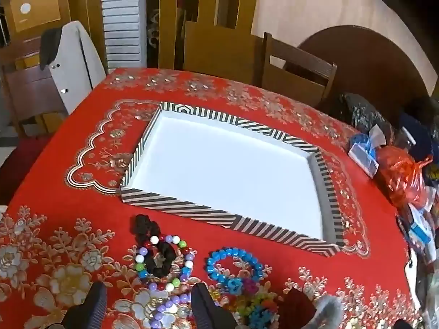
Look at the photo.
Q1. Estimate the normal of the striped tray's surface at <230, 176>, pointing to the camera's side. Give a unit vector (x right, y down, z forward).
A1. [0.25, -0.70, -0.67]

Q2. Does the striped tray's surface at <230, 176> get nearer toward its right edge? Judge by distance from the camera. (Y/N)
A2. N

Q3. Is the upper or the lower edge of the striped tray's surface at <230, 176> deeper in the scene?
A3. The upper edge

